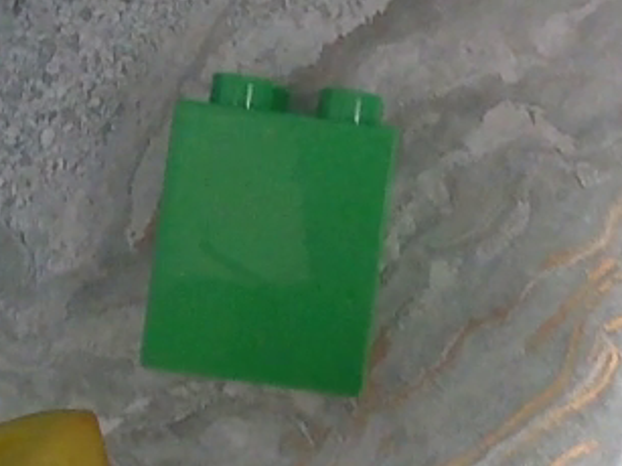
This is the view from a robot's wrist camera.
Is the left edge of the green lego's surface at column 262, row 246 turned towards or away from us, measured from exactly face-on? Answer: away from us
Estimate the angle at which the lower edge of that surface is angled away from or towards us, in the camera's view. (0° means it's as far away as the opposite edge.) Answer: away from us by 7 degrees
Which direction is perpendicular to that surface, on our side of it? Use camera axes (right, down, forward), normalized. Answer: x=-0.10, y=0.11, z=-0.99
